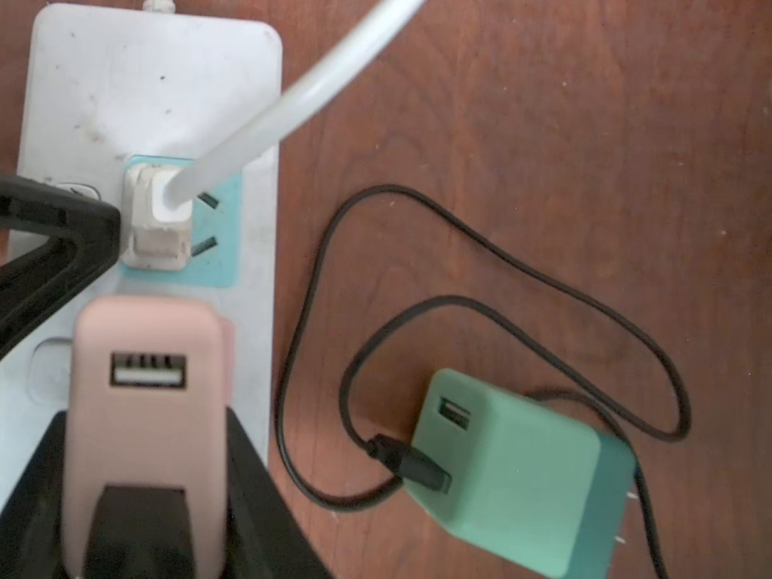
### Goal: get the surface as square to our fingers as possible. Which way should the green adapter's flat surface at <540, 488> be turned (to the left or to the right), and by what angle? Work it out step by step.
Normal (right, down, forward): x=0.47, y=0.07, z=-0.88
Fingers: x=-0.40, y=-0.59, z=0.70
Result: 0°

